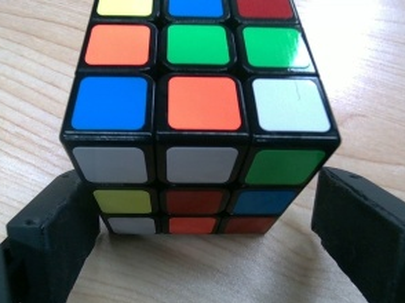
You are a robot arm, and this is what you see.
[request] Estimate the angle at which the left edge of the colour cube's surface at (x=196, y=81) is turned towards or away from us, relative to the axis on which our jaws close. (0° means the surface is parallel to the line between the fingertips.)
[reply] 0°.
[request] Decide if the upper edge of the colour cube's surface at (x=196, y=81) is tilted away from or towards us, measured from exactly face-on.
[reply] Away.
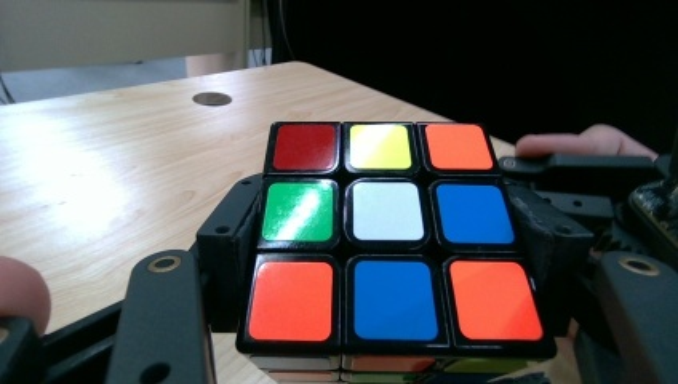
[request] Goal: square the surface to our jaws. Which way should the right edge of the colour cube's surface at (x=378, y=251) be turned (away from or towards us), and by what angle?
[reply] Turn it 2° away from us.
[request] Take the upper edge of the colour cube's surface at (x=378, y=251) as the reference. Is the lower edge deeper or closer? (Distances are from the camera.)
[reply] Closer.
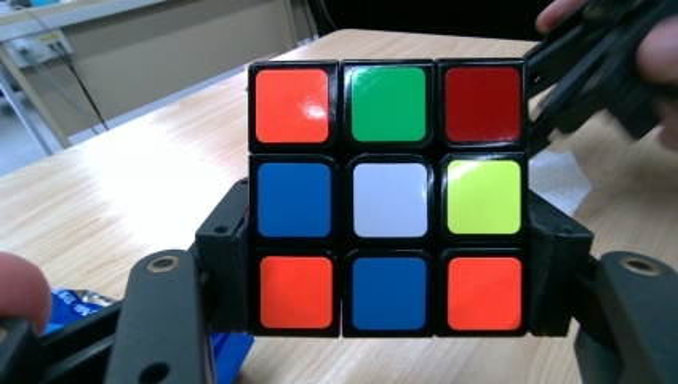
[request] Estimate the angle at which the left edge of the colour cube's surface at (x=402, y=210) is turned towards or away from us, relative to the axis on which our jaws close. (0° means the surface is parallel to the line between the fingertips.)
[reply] 3° away.
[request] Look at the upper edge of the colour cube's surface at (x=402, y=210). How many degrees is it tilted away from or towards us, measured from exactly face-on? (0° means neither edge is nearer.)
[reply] 4° towards.
